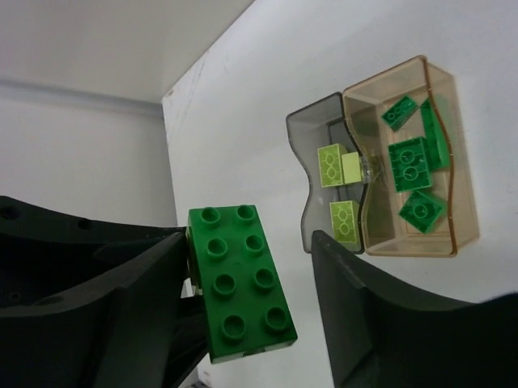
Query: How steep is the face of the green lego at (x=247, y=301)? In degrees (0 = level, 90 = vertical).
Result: 72°.
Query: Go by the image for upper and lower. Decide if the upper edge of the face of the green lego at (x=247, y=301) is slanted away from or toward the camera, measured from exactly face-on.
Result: Away.
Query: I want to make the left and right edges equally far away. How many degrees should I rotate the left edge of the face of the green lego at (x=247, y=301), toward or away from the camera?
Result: Turn it 5° away from the camera.
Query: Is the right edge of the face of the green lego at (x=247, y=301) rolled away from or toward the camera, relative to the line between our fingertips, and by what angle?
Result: 7° away.
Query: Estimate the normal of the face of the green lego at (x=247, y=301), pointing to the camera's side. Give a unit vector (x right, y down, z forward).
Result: x=0.11, y=-0.69, z=-0.72
